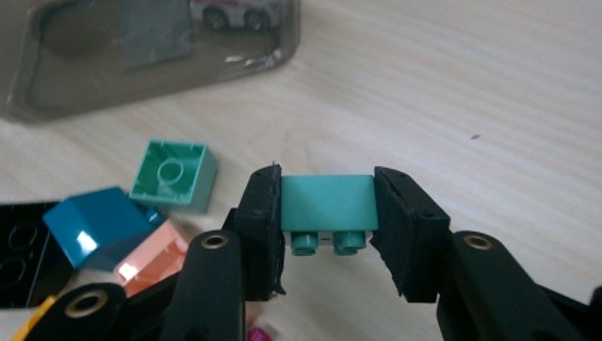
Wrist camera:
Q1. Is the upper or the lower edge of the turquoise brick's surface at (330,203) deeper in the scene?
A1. upper

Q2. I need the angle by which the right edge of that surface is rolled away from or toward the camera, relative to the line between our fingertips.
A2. 0 degrees

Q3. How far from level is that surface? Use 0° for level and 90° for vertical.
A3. 4 degrees

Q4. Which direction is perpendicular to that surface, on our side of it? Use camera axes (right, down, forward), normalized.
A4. [0.01, -0.39, -0.92]

